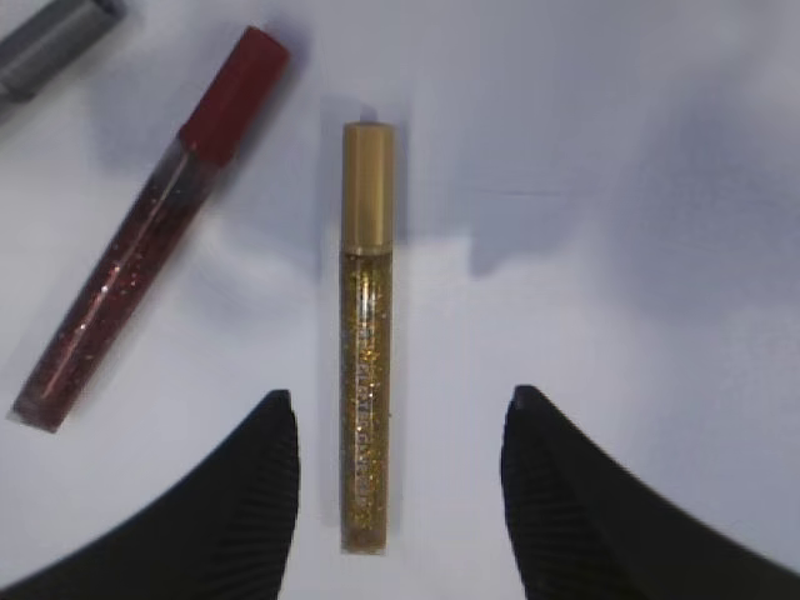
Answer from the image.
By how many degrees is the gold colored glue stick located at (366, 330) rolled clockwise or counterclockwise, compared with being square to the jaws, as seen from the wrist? Clockwise by 1 degree.
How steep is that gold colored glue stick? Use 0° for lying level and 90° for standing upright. 1 degree.
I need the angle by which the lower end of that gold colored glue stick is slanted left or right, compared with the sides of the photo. 0 degrees.
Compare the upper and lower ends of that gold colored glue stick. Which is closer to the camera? The upper end.
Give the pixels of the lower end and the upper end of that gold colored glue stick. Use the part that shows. (364, 553) and (367, 123)
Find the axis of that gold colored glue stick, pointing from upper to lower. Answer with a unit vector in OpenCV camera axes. x=-0.02, y=0.94, z=0.34
